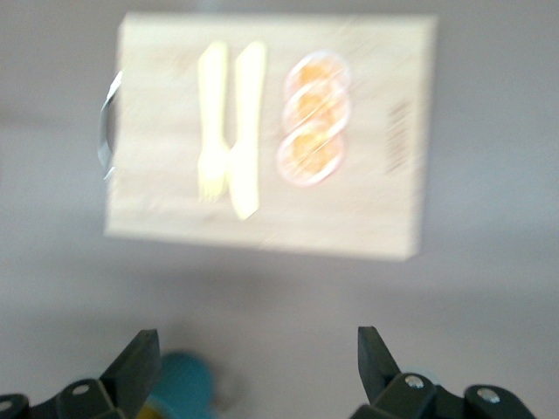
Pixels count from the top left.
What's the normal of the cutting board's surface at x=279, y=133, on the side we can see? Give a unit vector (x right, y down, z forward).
[-0.15, 0.01, -0.99]

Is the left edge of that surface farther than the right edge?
Yes

